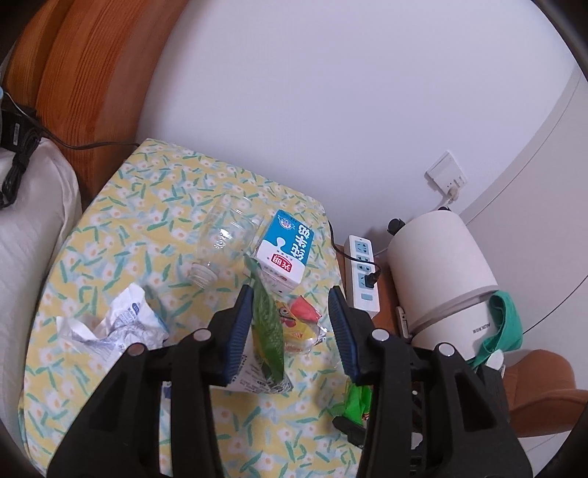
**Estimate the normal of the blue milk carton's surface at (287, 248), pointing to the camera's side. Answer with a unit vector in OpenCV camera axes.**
x=0.54, y=-0.58, z=-0.61

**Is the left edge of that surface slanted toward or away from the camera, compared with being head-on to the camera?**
Toward the camera.

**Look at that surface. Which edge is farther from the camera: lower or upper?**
The upper edge.

